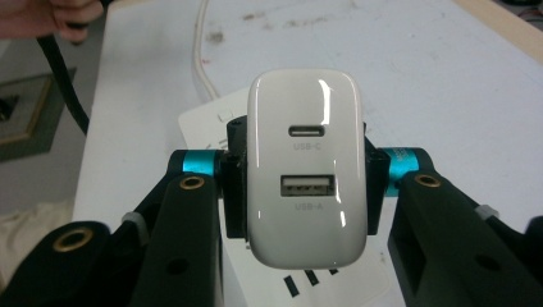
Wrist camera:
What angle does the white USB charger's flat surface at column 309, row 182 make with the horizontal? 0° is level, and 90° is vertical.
32°.
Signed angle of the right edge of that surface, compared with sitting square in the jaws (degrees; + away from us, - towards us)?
-2
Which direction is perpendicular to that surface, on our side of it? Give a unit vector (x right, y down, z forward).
[-0.03, -0.08, -1.00]
